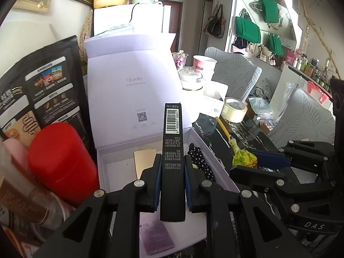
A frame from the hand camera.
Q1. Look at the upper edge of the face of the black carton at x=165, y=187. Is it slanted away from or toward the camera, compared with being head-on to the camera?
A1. Away from the camera.

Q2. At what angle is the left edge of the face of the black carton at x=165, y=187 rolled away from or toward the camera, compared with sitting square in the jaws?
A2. 0 degrees.

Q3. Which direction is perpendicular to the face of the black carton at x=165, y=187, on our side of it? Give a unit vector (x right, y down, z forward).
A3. (0.02, -0.59, -0.81)

